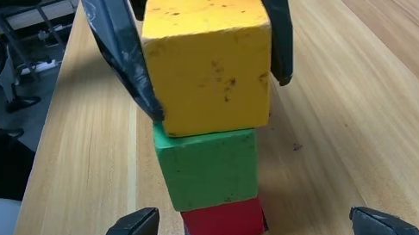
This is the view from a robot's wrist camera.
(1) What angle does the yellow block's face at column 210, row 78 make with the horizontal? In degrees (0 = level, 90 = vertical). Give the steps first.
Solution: Normal (right, down, forward): x=0.08, y=0.58, z=-0.81
Up: x=-0.21, y=-0.78, z=-0.59
Result: 90 degrees
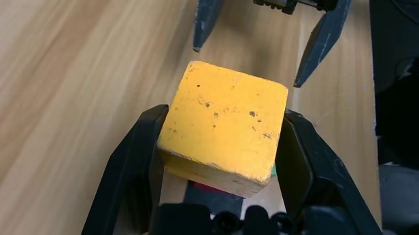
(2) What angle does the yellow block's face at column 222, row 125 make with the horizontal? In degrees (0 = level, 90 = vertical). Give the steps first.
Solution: Normal (right, down, forward): x=0.04, y=-0.43, z=-0.90
Up: x=0.15, y=-0.39, z=-0.91
Result: 6 degrees
